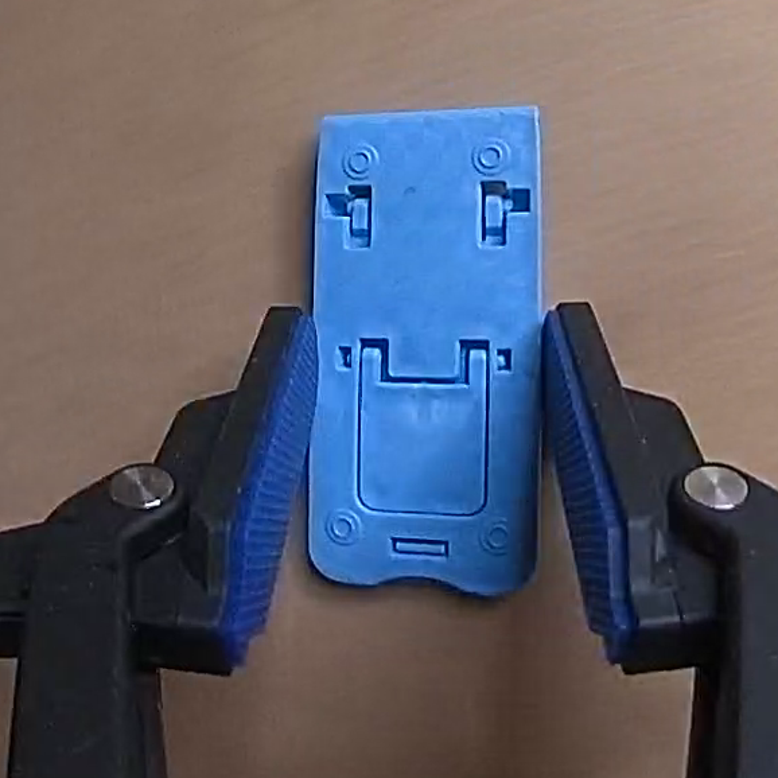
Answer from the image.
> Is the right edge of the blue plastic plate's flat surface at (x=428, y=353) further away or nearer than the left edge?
nearer
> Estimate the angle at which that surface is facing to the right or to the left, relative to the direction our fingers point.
left by 12 degrees
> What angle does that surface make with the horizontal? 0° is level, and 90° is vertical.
4 degrees
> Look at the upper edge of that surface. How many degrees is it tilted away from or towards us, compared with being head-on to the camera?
0 degrees
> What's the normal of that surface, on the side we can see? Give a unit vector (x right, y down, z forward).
(-0.21, 0.03, -0.98)
